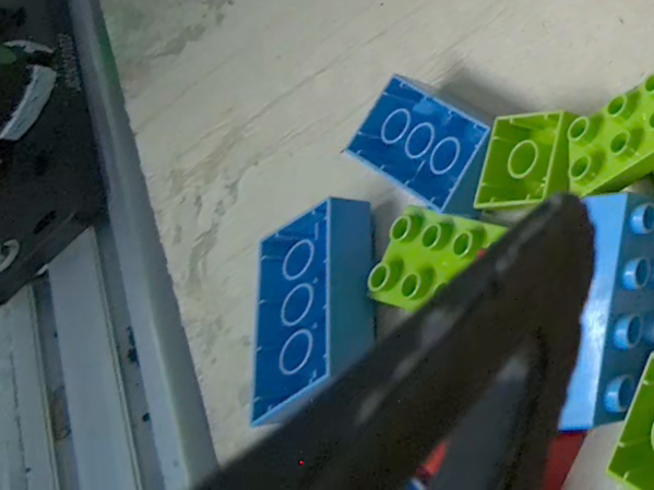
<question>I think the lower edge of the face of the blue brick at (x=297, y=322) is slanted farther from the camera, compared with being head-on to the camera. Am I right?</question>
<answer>no</answer>
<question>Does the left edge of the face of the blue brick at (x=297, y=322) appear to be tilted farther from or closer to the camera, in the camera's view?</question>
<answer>farther from the camera</answer>
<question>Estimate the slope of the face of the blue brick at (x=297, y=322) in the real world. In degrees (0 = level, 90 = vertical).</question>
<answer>2 deg</answer>
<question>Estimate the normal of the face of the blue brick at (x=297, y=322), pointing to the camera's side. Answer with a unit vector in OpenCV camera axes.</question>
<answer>[-0.72, -0.20, -0.66]</answer>
